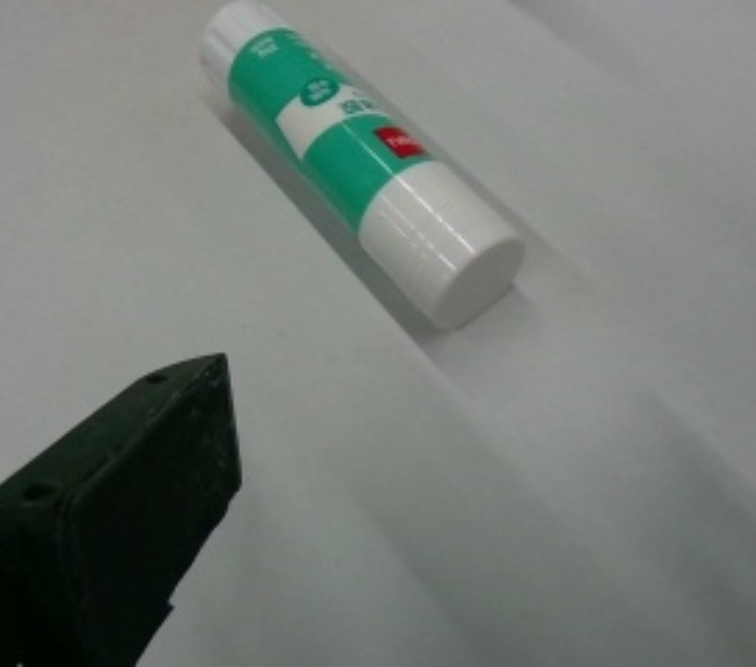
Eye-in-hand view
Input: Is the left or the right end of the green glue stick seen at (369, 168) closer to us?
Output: Right
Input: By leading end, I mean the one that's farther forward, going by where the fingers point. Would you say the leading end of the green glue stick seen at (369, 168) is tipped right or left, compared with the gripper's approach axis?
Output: Left
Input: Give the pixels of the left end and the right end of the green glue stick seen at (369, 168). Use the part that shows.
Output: (216, 17) and (497, 297)
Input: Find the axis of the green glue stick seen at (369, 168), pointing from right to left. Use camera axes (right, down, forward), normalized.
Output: x=-0.60, y=-0.69, z=0.42
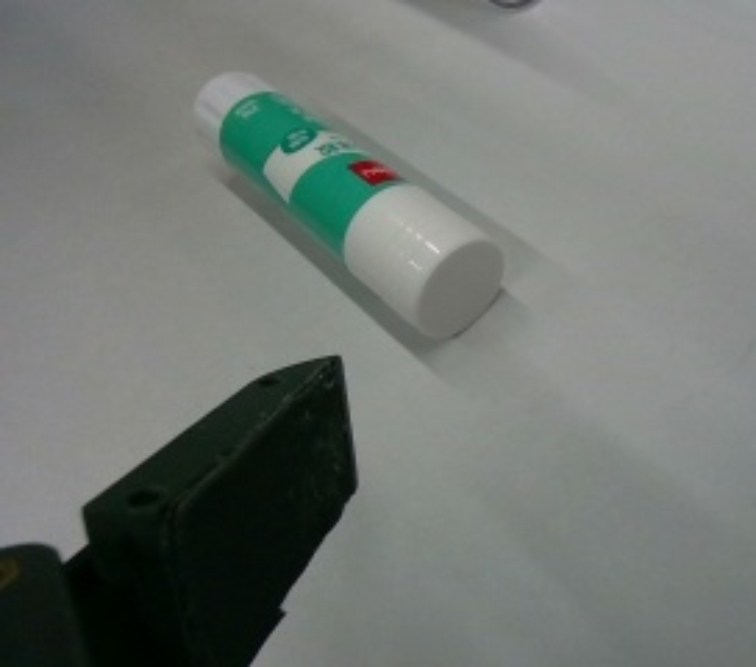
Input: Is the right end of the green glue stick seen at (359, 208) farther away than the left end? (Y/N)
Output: N
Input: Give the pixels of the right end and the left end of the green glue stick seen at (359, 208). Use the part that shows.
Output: (484, 310) and (207, 84)
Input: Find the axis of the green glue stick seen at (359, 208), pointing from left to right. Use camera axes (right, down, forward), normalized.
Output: x=0.59, y=0.57, z=-0.58
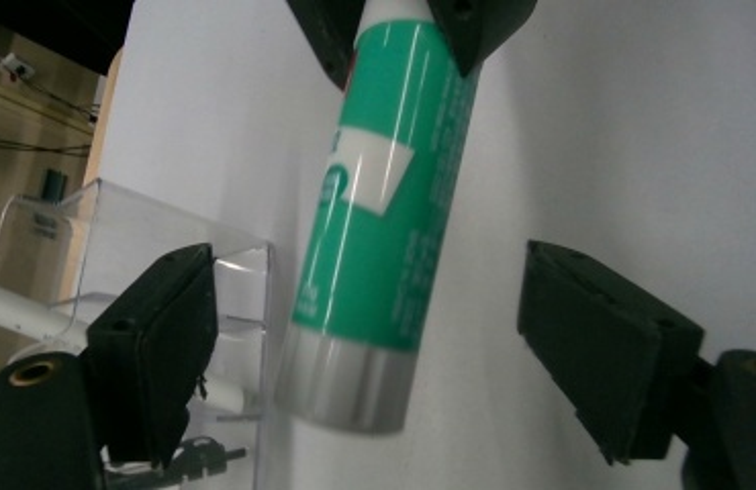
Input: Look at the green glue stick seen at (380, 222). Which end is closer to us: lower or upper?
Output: Lower
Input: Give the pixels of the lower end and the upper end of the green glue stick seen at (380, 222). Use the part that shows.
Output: (338, 429) and (424, 1)
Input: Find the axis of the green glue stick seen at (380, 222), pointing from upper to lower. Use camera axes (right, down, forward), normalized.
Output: x=-0.19, y=0.97, z=-0.11
